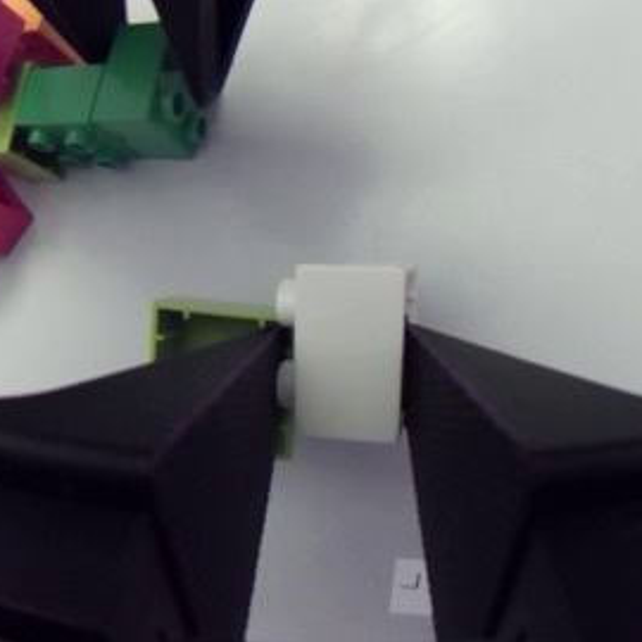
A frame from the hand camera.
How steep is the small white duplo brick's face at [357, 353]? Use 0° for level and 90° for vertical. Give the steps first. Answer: Normal (right, down, forward): [-0.16, 0.16, -0.97]
Up: [-0.21, -0.05, -0.98]
Result: 12°
